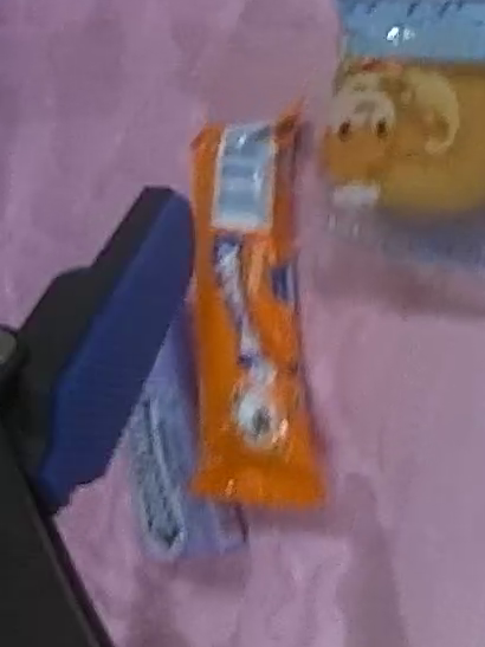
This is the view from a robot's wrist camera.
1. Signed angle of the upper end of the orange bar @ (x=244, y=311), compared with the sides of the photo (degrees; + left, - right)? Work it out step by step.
Ends: upper (x=238, y=105); lower (x=262, y=513)
Result: 3
